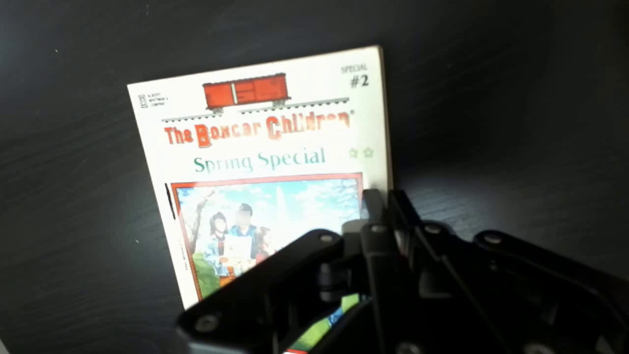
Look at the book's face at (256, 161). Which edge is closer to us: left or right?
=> The right edge
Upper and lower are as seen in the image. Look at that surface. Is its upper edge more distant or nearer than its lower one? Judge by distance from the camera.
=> Nearer
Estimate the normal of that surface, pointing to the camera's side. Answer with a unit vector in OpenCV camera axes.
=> [-0.26, 0.27, -0.93]
